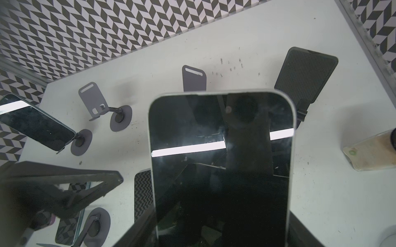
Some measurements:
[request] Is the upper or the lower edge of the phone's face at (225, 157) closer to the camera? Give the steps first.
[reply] Normal (right, down, forward): (-0.25, 0.08, -0.96)
Result: the upper edge
